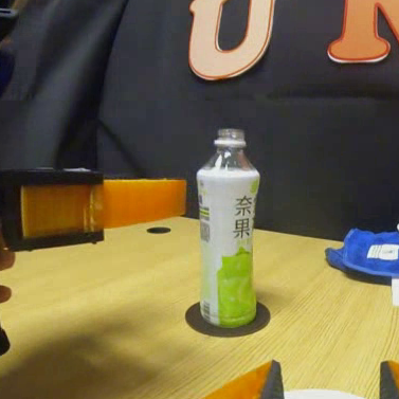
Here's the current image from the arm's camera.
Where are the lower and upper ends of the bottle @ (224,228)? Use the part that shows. (227,327) and (228,129)
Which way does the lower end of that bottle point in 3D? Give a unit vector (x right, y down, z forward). [-0.01, 0.99, 0.10]
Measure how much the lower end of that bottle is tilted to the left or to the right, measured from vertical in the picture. 0 deg.
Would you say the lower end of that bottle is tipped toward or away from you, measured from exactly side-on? Away.
